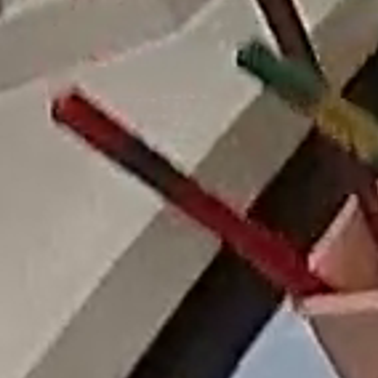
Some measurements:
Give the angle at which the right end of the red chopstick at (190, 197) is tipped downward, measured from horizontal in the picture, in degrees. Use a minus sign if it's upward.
36

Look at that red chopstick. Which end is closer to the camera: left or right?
left

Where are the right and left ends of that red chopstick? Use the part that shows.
(326, 297) and (55, 97)

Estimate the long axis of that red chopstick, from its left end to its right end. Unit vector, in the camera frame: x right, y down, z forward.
(0.77, 0.56, 0.32)

